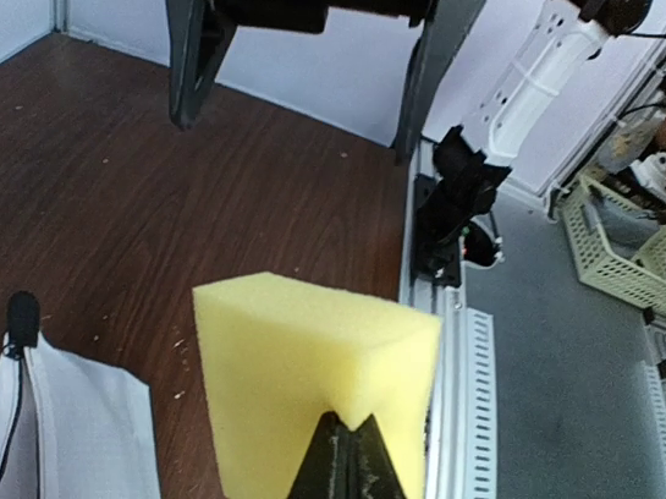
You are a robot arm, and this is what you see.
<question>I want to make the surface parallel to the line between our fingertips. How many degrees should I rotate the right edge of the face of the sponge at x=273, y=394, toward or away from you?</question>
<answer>turn it 36 deg away from me</answer>
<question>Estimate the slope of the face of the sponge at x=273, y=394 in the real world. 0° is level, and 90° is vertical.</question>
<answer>71 deg</answer>
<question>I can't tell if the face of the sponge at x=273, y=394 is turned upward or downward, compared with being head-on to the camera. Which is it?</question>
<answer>down</answer>
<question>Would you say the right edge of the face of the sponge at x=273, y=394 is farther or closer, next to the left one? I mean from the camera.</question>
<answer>closer</answer>
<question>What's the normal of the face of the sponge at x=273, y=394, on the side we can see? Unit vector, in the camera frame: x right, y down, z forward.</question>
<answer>x=-0.61, y=0.10, z=-0.78</answer>
